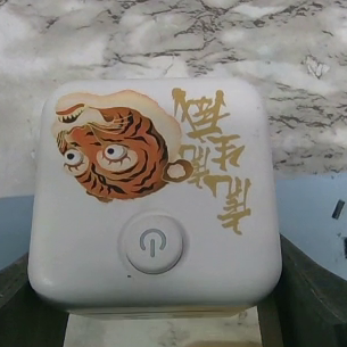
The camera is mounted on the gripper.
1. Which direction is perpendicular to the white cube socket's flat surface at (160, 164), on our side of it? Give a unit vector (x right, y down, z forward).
x=-0.03, y=-0.39, z=-0.92
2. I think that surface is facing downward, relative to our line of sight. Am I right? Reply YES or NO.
NO
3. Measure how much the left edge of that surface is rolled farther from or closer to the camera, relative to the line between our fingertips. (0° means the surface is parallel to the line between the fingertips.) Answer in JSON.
{"direction": "closer", "degrees": 1}
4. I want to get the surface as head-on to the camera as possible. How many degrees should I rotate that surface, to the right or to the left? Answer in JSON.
{"turn": "right", "degrees": 4}
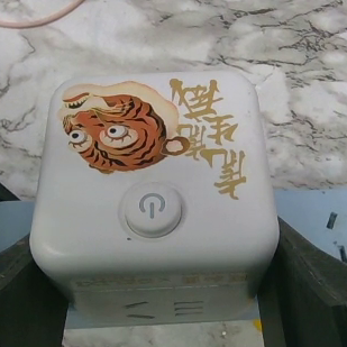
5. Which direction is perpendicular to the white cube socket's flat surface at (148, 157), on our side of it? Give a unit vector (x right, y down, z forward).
x=-0.02, y=-0.48, z=-0.88
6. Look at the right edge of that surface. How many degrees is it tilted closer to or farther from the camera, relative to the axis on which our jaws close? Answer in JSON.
{"direction": "farther", "degrees": 1}
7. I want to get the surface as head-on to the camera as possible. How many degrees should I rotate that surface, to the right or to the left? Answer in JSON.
{"turn": "right", "degrees": 5}
